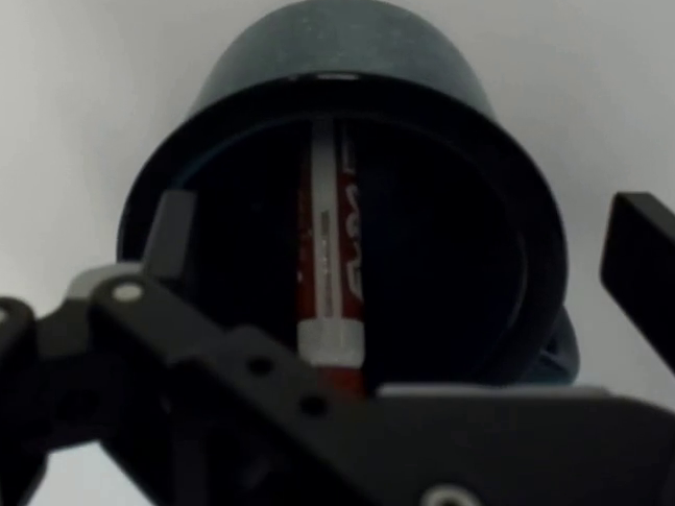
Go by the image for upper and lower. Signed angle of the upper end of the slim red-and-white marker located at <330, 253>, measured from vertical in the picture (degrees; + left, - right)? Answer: 1
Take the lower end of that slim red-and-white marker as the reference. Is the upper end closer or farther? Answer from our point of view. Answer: Farther.
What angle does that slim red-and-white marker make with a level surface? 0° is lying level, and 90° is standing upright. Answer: 55 deg.
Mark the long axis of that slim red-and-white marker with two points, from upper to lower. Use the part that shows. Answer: <328, 119> and <331, 395>
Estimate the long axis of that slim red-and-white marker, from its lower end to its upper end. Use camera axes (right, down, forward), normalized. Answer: (-0.01, -0.92, 0.39)
